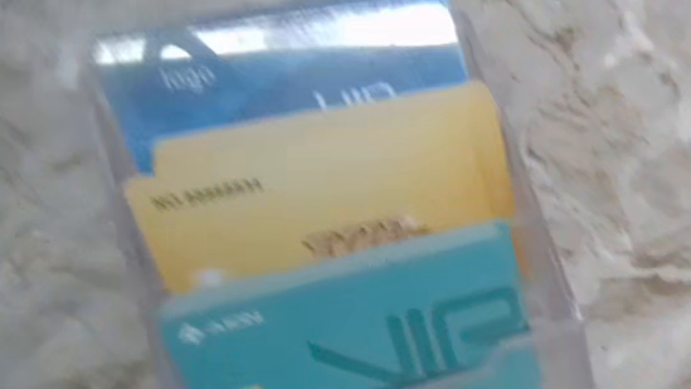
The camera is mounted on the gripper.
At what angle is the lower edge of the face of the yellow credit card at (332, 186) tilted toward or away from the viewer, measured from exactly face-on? toward by 5°
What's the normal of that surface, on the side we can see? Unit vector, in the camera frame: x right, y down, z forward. (0.00, -0.07, -1.00)
